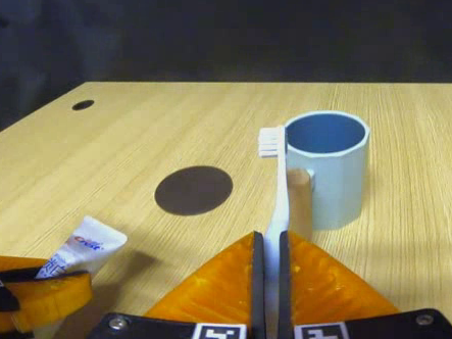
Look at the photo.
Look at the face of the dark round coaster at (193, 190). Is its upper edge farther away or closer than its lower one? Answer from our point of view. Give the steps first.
Normal (right, down, forward): x=-0.19, y=-0.76, z=-0.63
Result: Farther away
